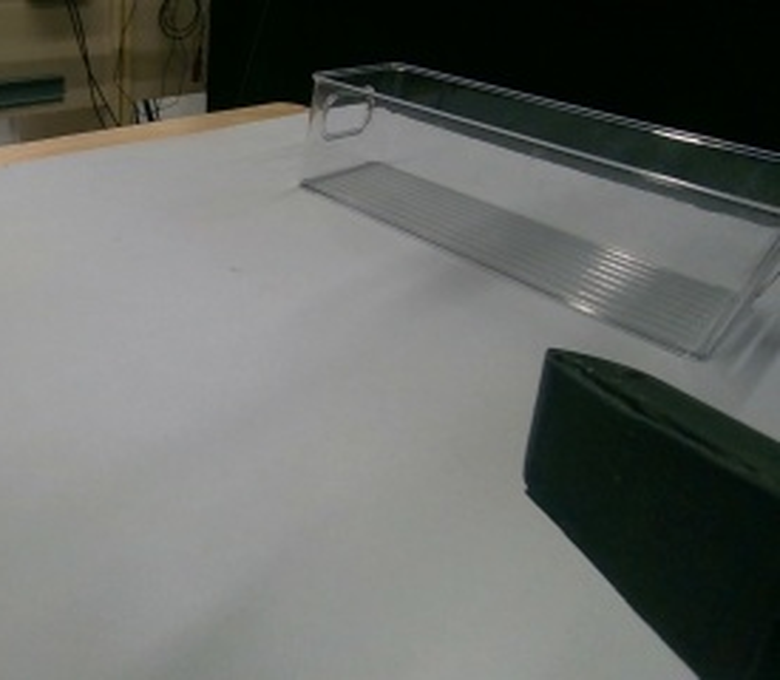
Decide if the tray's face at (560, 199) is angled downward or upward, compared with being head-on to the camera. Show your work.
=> Normal (right, down, forward): x=-0.48, y=0.38, z=-0.79
Result: Down.
